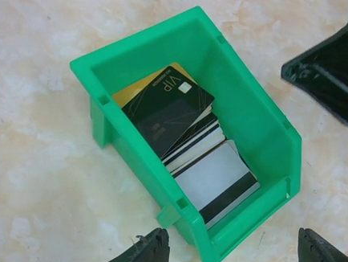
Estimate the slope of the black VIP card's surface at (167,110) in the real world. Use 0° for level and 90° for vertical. 4 degrees.
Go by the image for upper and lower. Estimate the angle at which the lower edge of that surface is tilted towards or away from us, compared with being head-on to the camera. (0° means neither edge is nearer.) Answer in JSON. {"direction": "towards", "degrees": 29}
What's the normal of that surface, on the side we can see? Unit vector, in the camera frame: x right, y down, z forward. (0.13, -0.44, -0.89)
